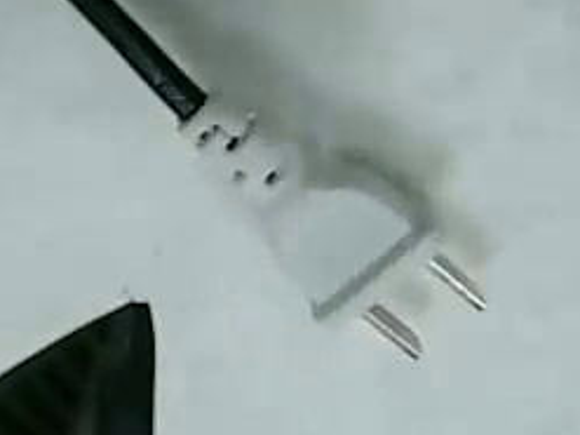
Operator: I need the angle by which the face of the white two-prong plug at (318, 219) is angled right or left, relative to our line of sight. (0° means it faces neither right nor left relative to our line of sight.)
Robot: 10° right.
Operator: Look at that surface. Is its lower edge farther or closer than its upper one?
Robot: Farther.
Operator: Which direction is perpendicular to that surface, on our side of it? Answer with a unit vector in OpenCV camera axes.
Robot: x=0.12, y=0.51, z=-0.85
